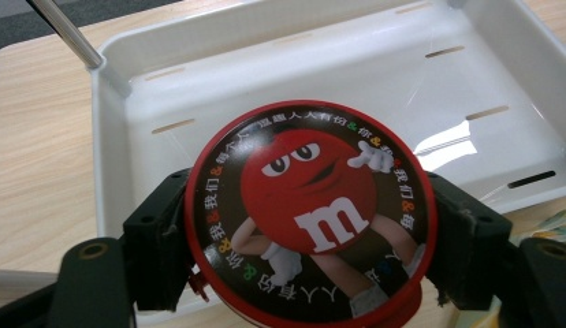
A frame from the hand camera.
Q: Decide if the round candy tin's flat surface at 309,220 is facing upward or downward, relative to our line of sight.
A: upward
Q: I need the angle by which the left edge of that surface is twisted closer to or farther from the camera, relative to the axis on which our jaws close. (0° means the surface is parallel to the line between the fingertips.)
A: 0 degrees
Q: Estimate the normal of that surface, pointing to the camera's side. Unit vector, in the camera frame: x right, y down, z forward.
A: [0.01, -0.50, -0.87]
